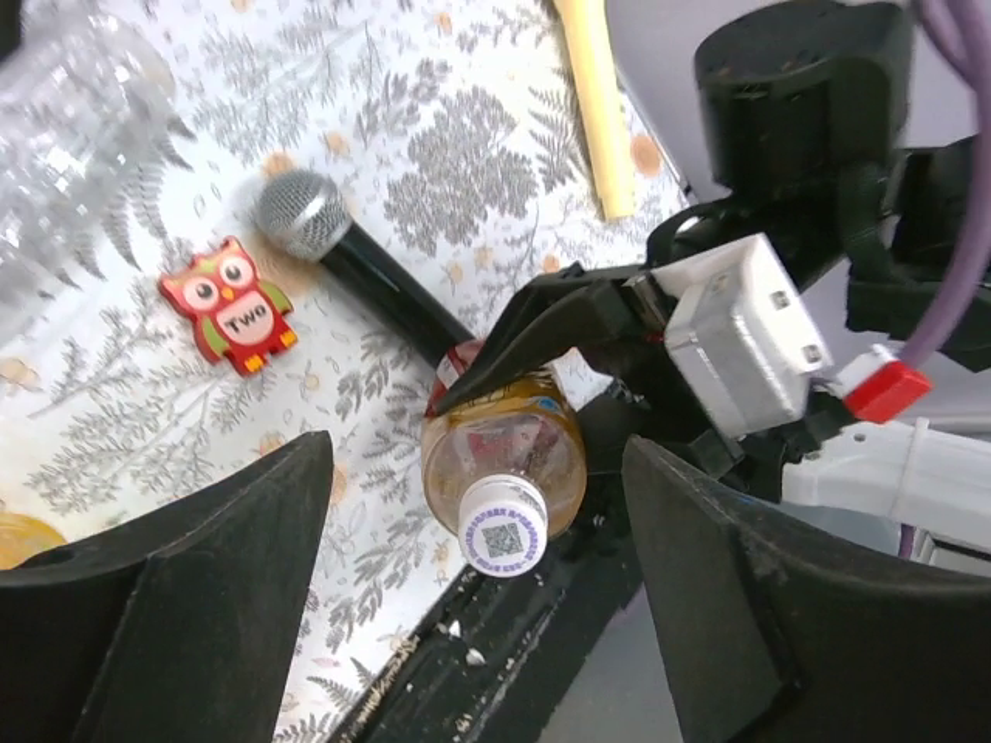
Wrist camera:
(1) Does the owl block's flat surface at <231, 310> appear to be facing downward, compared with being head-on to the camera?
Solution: No
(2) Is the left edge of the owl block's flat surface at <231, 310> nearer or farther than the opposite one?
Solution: Nearer
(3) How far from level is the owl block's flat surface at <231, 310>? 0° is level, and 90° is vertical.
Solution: 1 degree
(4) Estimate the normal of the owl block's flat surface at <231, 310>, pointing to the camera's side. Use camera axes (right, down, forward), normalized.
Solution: x=0.56, y=-0.09, z=-0.82
